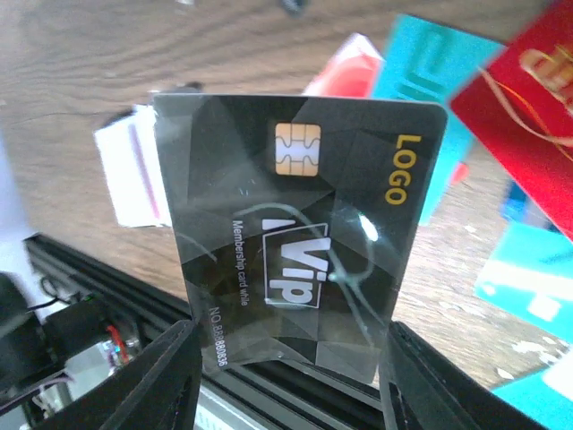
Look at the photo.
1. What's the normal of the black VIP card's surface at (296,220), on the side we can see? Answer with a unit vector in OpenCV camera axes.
(-0.07, 0.52, -0.85)
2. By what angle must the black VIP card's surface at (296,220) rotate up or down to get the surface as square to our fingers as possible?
turn it 7 deg up
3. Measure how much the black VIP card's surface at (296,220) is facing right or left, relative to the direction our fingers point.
3 deg left
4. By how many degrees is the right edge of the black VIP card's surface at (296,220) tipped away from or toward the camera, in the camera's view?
3 deg toward
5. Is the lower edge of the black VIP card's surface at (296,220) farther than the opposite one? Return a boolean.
true
